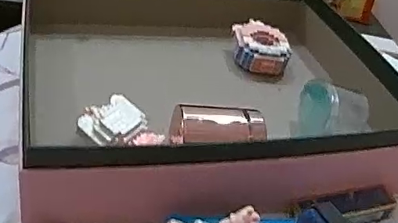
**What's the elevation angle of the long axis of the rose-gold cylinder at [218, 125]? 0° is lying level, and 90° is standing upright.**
0 degrees

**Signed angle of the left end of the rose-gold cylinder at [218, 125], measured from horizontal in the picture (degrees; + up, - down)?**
2

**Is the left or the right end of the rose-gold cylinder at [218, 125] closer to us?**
the left end

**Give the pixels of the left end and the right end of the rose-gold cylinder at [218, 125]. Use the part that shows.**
[169, 123] and [267, 126]

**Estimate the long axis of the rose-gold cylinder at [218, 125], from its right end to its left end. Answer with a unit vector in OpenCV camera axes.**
x=-0.96, y=-0.04, z=-0.29

